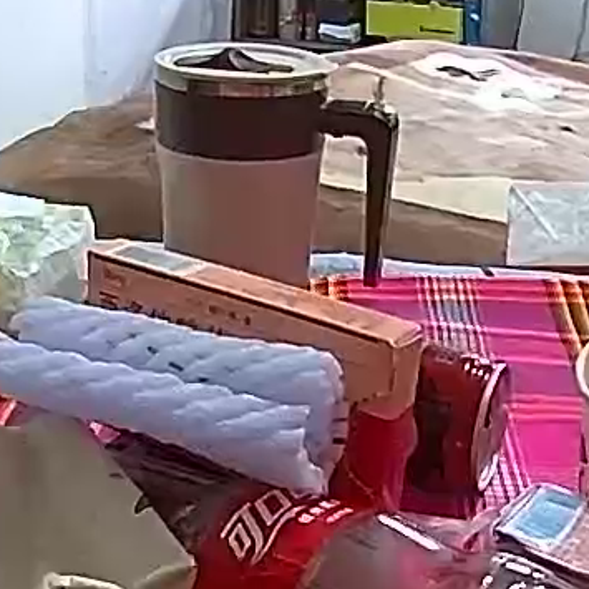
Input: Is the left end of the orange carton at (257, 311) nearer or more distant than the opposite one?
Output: more distant
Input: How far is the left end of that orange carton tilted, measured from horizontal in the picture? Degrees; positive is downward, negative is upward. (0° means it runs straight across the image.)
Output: -17
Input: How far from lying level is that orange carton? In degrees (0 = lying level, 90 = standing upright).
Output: 2 degrees
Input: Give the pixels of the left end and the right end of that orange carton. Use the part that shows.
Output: (87, 260) and (425, 365)
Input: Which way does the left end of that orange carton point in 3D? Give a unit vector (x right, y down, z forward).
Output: x=-0.83, y=-0.25, z=0.50
